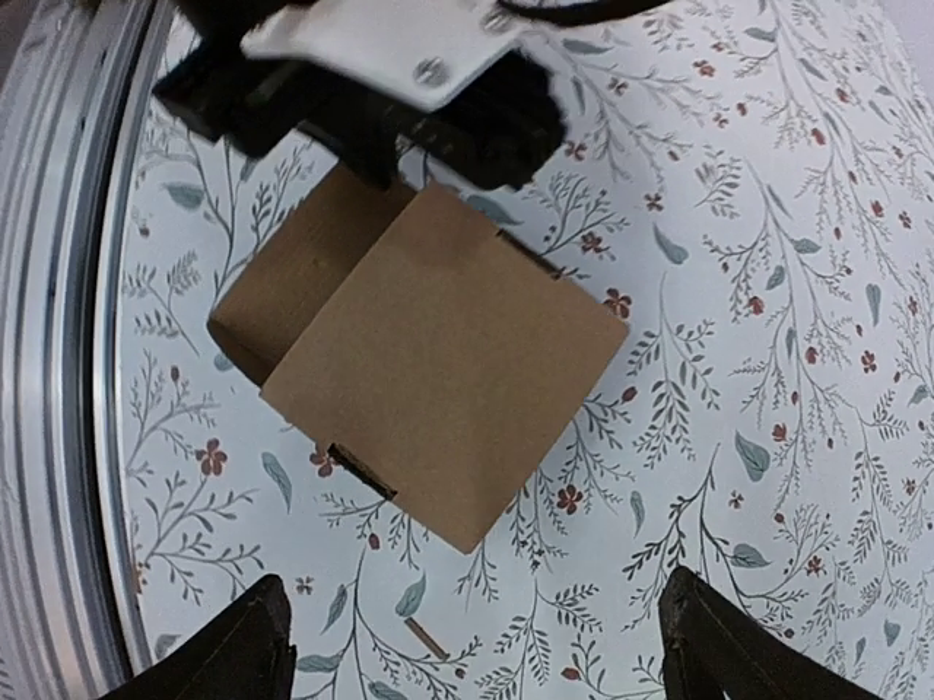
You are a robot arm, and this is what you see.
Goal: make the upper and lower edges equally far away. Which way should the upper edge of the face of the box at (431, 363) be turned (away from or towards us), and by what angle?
Turn it towards us by 5°.
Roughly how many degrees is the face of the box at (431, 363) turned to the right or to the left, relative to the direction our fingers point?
Right by 6°.
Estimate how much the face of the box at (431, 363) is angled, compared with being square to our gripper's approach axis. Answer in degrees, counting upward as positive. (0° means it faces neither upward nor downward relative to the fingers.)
32
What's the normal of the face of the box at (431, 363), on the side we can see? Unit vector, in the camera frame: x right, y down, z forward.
(0.07, -0.12, -0.99)
